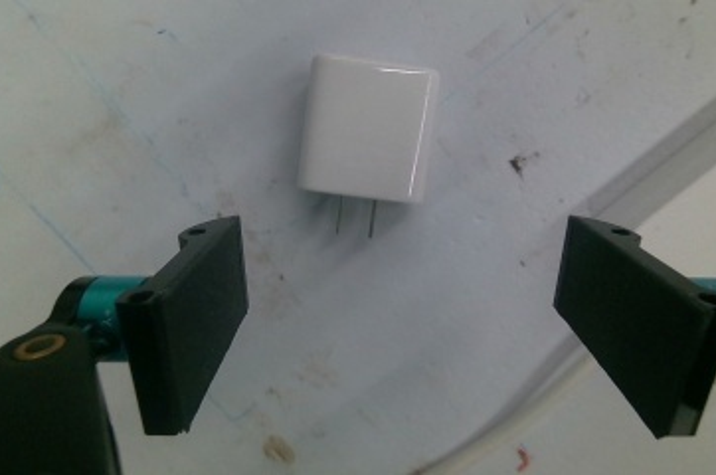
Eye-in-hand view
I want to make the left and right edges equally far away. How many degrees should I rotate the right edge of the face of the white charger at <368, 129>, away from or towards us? Turn it 2 deg towards us.
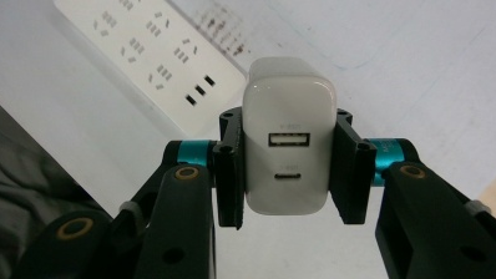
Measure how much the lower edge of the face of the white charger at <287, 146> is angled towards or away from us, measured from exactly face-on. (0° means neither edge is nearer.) 22 deg away.
